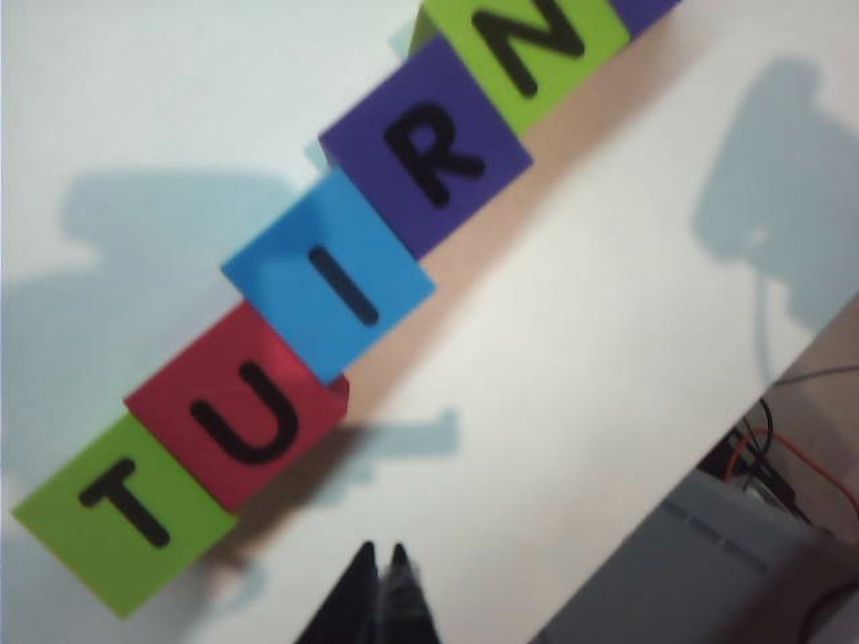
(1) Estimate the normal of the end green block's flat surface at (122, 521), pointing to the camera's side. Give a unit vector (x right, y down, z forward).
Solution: (0.11, 0.12, -0.99)
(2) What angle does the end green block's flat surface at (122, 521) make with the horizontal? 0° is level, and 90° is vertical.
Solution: 0°
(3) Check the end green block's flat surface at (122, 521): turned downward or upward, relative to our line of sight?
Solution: down
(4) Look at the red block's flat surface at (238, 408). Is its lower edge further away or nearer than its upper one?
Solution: further away
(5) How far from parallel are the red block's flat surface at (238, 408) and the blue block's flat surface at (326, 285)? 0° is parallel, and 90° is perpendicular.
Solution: 0°
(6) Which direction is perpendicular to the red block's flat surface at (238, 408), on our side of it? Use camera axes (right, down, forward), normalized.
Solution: (0.12, 0.13, -0.98)
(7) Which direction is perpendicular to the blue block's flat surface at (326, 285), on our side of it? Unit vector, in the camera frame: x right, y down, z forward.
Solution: (0.12, 0.13, -0.98)
